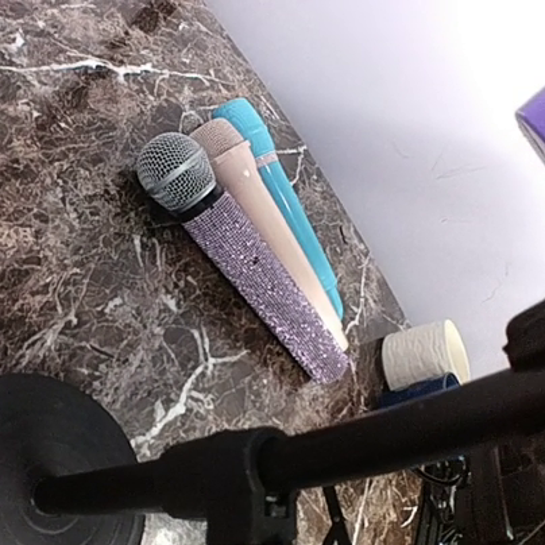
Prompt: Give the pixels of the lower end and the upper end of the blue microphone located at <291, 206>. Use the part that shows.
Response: <344, 316> and <235, 98>

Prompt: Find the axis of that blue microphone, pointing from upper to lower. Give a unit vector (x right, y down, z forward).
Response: (0.44, 0.89, 0.15)

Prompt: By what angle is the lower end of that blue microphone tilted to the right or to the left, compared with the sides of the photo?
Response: 26 degrees right

